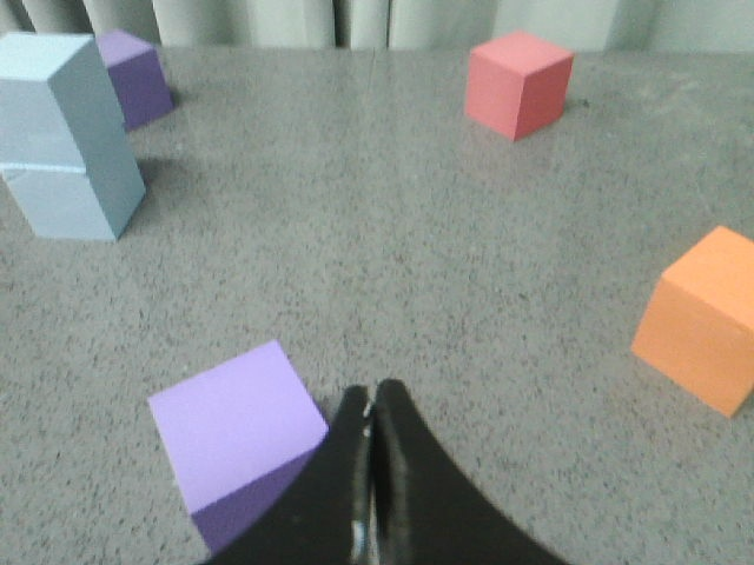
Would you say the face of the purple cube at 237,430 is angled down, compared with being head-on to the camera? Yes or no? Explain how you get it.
Normal (right, down, forward): (0.00, -0.69, -0.72)
Result: No
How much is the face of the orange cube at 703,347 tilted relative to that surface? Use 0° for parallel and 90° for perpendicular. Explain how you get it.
Normal (right, down, forward): (-0.77, 0.45, -0.45)
Other normal: (0.00, -0.69, -0.72)
Result: 89 deg
